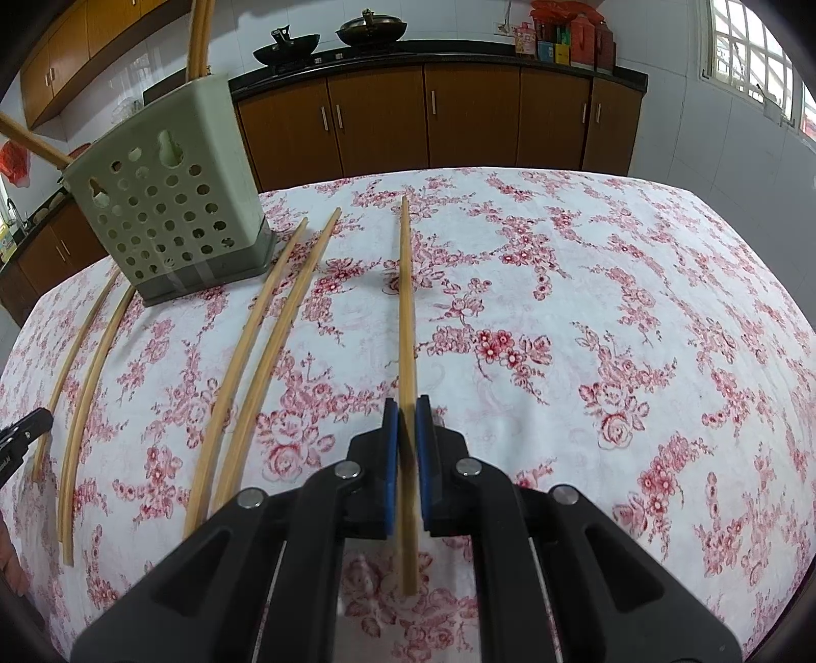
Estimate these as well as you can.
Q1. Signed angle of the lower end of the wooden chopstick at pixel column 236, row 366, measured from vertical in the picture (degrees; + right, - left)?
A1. -20

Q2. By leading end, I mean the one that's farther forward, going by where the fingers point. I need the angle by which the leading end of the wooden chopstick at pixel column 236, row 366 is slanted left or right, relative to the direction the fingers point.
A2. 3 degrees right

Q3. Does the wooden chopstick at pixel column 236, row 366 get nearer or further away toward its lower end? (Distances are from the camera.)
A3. nearer

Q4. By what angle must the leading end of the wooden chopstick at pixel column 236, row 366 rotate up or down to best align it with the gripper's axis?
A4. turn it 36 degrees down

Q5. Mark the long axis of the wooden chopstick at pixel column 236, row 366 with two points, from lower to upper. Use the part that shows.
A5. column 193, row 523 and column 305, row 218

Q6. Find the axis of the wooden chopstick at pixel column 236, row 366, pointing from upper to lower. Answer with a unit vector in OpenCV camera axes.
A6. (-0.04, 0.78, -0.63)

